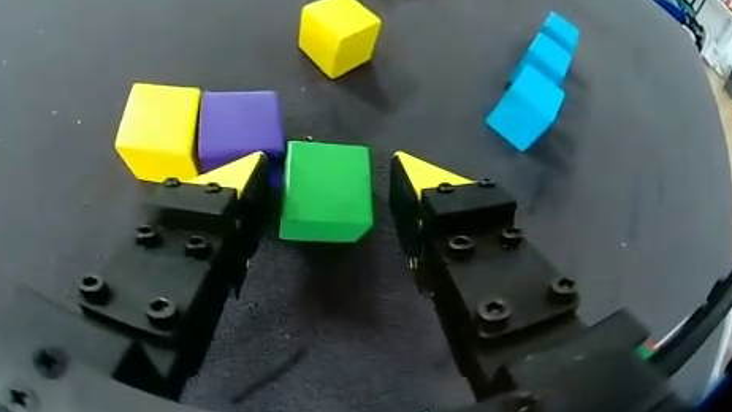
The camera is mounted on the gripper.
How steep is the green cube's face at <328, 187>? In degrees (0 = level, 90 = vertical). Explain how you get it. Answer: Normal (right, down, forward): (0.23, -0.32, -0.92)
Up: (0.23, -0.34, -0.91)
Result: 1°
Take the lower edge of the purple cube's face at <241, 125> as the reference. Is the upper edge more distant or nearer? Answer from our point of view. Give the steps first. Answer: Normal (right, down, forward): (0.24, -0.33, -0.91)
Result: more distant
